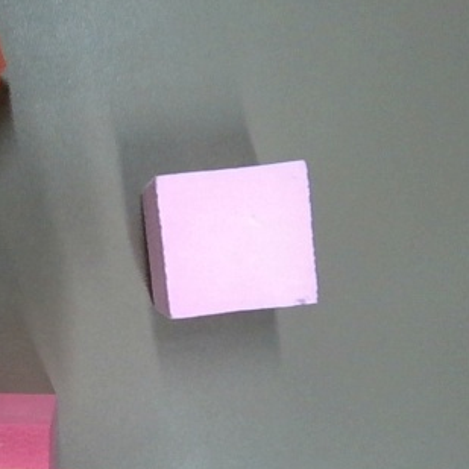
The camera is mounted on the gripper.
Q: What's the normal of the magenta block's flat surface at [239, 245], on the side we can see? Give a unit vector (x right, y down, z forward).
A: [0.25, -0.03, -0.97]
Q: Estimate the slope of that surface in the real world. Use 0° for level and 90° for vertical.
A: 0°
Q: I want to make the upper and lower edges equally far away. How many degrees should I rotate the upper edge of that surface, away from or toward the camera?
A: turn it 1° toward the camera
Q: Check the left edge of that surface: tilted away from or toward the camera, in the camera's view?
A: toward
